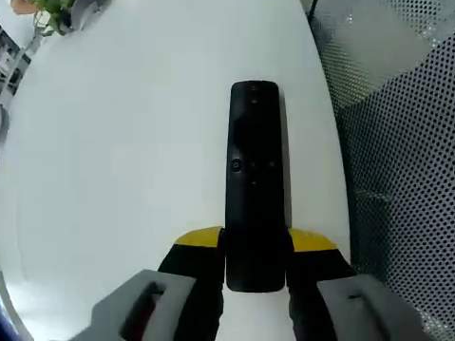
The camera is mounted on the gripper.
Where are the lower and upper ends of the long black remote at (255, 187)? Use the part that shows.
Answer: (256, 292) and (255, 81)
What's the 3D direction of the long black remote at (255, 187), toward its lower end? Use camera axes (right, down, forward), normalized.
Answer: x=-0.03, y=0.99, z=-0.16
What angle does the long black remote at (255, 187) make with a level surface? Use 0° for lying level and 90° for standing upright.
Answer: 1°
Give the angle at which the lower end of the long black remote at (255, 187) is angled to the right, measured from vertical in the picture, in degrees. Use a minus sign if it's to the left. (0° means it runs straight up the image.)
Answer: 0
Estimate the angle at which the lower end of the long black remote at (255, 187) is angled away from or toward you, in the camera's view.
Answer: 6° toward
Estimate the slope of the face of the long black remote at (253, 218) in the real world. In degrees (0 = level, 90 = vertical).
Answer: 4°
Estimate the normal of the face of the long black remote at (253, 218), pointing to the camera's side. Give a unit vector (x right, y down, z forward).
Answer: x=-0.19, y=-0.17, z=-0.97
